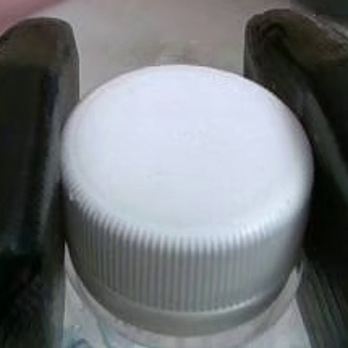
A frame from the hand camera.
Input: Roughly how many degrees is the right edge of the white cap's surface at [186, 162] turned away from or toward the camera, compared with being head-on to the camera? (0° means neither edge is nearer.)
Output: Toward by 2 degrees
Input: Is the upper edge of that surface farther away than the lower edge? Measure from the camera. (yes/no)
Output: Yes
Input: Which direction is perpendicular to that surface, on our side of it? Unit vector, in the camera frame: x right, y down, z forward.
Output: [-0.03, -0.63, -0.78]
